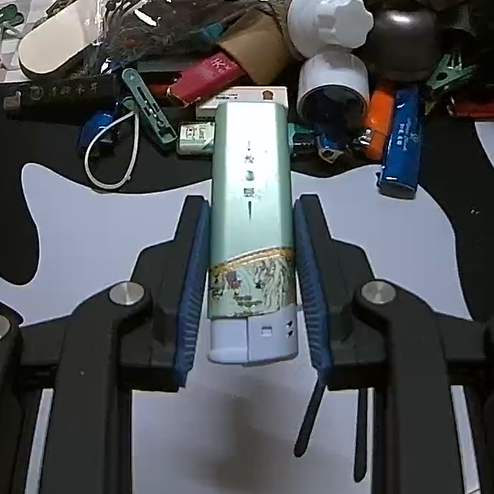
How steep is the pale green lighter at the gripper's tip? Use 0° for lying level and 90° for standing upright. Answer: 1°
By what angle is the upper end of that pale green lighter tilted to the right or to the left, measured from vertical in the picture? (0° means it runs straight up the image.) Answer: 1° to the left
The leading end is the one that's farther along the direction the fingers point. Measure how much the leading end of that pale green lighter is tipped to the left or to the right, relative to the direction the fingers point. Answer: 1° to the left
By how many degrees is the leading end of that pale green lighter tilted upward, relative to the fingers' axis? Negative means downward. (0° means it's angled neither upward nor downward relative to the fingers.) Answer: 35
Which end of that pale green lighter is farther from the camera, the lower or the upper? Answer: the upper end
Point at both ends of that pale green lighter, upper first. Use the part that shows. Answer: (x=249, y=99) and (x=255, y=366)
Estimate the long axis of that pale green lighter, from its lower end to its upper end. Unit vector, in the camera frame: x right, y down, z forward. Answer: x=-0.01, y=-0.94, z=0.35
